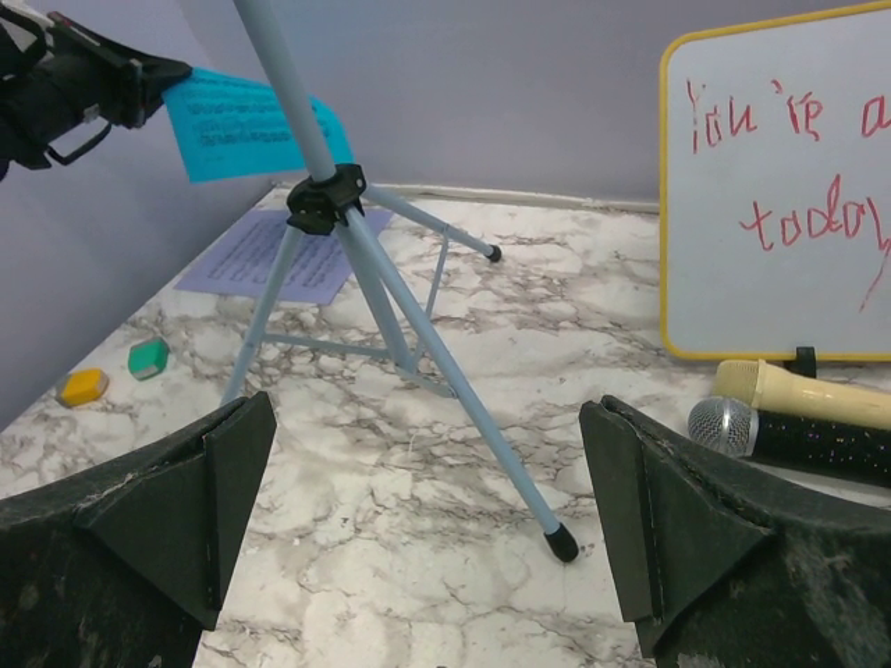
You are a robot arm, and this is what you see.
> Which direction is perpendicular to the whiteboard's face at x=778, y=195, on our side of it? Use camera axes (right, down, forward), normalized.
(-0.33, 0.17, -0.93)
